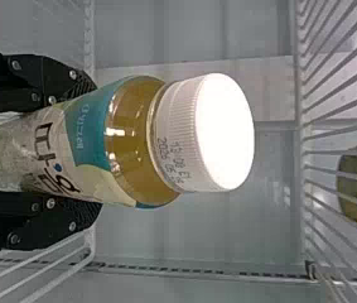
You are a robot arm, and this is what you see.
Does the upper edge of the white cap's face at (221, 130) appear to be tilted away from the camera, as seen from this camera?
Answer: Yes
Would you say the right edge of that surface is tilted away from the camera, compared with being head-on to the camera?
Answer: Yes
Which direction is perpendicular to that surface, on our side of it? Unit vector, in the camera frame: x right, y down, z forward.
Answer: (0.69, -0.09, -0.71)
